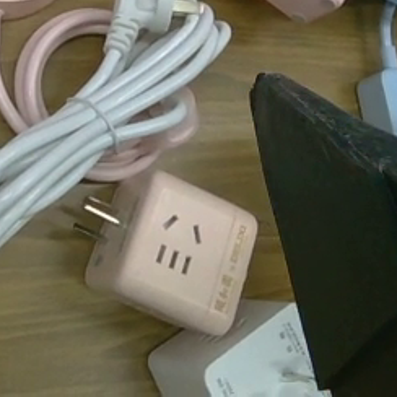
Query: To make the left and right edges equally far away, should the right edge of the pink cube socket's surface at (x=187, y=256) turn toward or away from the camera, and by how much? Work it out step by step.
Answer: Normal (right, down, forward): [0.43, -0.10, -0.90]
Result: turn it 24° toward the camera
